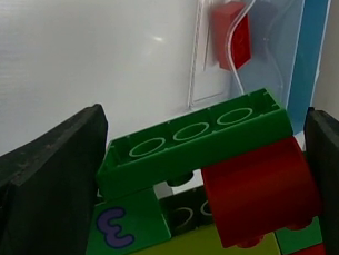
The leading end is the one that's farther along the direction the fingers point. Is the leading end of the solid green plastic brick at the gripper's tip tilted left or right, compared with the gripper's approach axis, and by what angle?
Right by 74 degrees.

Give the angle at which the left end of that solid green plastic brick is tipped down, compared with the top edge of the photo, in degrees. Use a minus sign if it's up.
20

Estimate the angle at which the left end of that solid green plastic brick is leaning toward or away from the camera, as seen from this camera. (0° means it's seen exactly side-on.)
Away by 6 degrees.

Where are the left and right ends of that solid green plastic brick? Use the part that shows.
(96,179) and (285,109)

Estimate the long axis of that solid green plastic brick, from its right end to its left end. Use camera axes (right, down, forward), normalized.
[-0.93, 0.33, 0.13]

